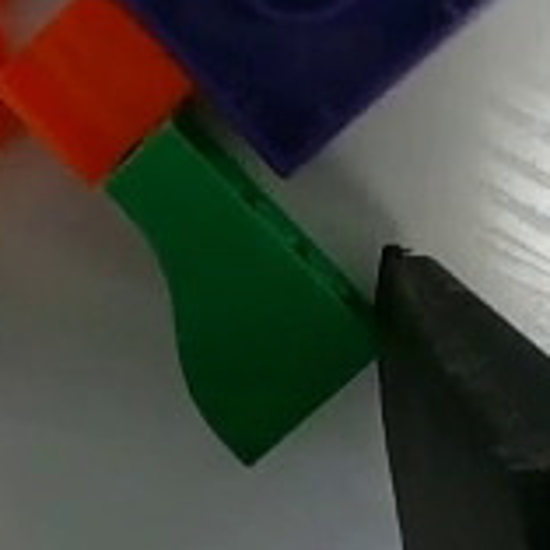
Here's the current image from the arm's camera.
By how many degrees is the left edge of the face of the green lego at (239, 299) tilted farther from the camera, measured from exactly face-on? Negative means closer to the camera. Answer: 1
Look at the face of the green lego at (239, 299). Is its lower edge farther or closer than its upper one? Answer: farther
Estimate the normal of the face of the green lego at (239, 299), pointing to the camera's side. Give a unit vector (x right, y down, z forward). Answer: (0.00, 0.30, -0.96)
